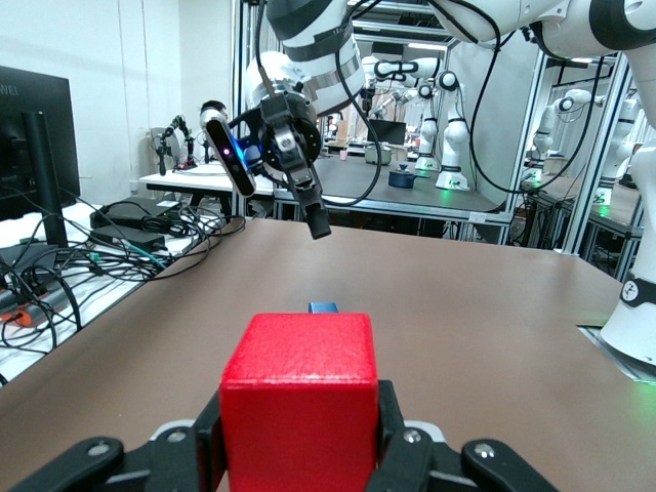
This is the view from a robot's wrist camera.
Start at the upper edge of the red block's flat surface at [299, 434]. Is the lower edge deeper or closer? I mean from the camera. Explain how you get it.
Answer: Normal (right, down, forward): x=-0.02, y=0.16, z=-0.99
Result: Deeper
